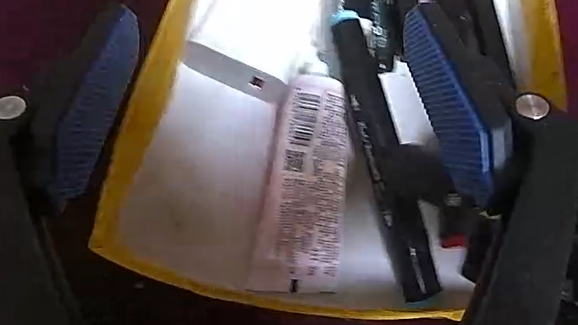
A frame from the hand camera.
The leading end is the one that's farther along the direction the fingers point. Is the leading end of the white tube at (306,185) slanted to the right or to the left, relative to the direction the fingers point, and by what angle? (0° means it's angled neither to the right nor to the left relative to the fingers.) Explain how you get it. Ends: upper (318,73); lower (292,294)
Axis, lower to upper (right, down, forward): [0.11, -0.98, 0.14]
Fingers: [-0.04, -0.75, 0.66]
Result: 9° right
